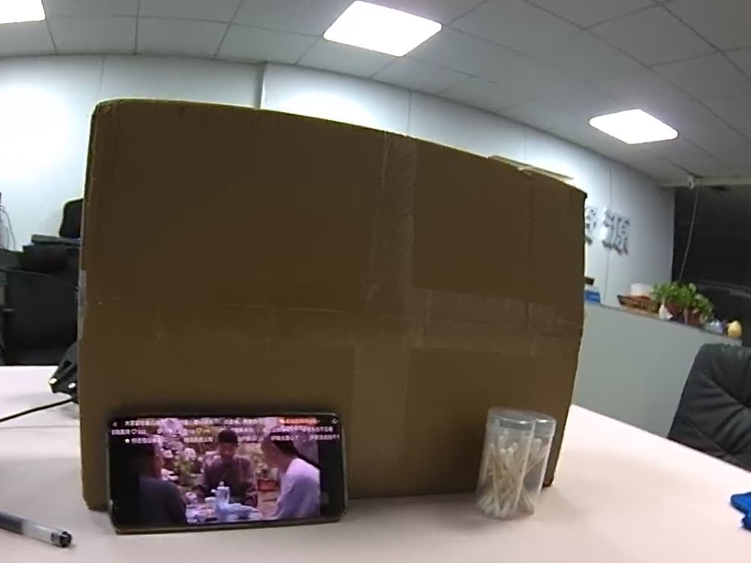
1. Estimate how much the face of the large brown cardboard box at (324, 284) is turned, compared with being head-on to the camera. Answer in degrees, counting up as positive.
0
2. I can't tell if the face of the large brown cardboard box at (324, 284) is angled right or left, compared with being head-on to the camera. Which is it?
Right
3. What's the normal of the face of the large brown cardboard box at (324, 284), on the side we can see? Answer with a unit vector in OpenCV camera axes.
(0.42, 0.00, -0.91)
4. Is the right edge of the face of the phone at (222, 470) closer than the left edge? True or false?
False
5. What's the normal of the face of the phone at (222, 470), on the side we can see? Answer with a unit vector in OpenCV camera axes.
(0.45, -0.34, -0.83)
